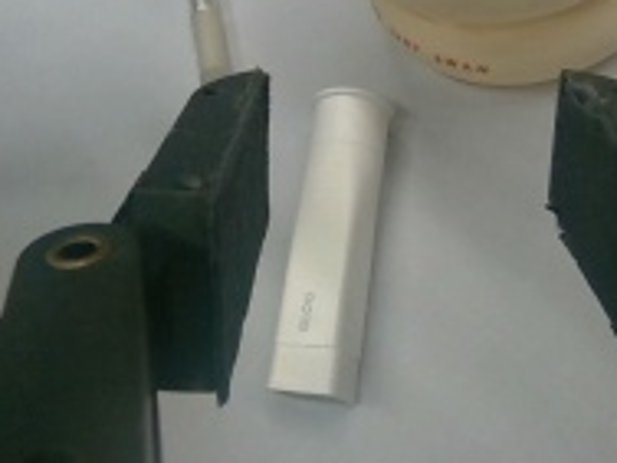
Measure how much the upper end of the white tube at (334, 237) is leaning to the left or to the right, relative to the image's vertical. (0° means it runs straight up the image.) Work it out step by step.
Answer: Ends: upper (354, 91); lower (312, 396)
Result: Right by 8 degrees.
